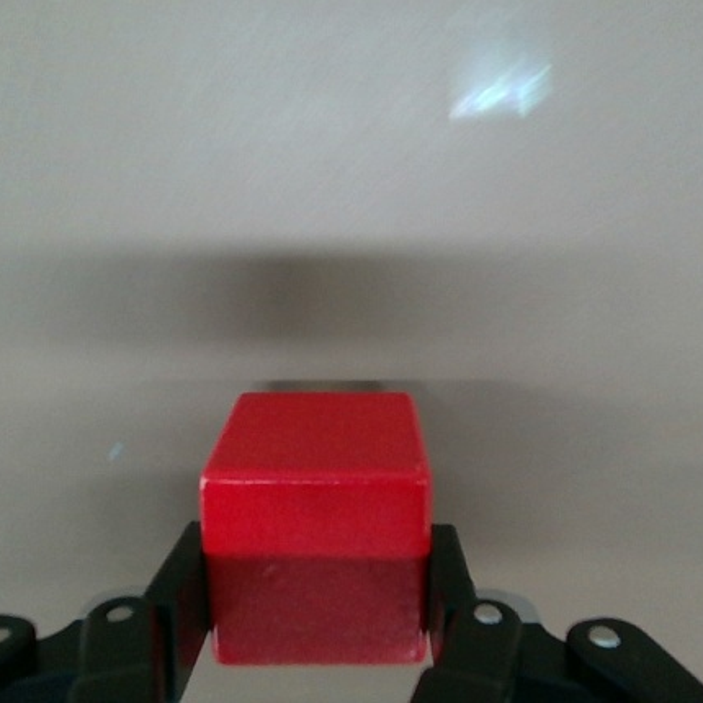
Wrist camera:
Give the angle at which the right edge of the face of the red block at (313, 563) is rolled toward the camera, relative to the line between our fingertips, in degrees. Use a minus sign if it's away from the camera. 0
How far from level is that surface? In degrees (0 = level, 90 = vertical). 2°
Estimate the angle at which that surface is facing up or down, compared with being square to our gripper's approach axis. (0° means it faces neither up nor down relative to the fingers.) down by 6°
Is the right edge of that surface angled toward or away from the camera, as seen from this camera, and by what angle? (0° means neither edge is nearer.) toward by 4°
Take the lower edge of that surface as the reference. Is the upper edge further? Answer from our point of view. nope
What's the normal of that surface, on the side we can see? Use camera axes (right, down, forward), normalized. x=-0.01, y=0.25, z=-0.97
